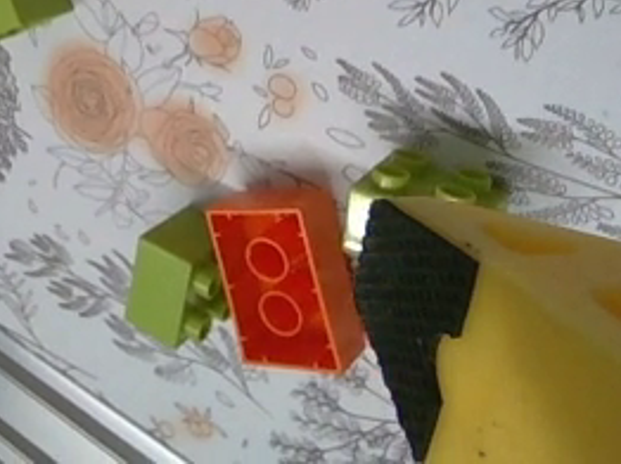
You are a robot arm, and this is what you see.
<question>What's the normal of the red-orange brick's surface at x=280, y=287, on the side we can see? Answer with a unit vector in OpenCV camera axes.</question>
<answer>[-0.31, 0.31, -0.90]</answer>
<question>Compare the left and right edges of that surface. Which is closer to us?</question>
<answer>Right</answer>
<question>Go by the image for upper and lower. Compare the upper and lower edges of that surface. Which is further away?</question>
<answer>Lower</answer>
